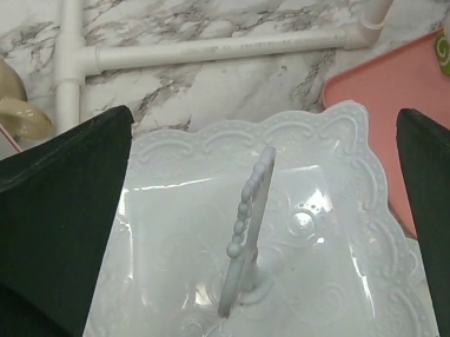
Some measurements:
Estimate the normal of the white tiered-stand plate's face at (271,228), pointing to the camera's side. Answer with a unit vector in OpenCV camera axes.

[-0.06, -0.37, -0.93]

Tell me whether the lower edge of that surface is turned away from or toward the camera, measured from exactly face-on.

toward

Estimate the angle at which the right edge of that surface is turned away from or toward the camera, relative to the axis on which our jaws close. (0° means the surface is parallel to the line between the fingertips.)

3 degrees away

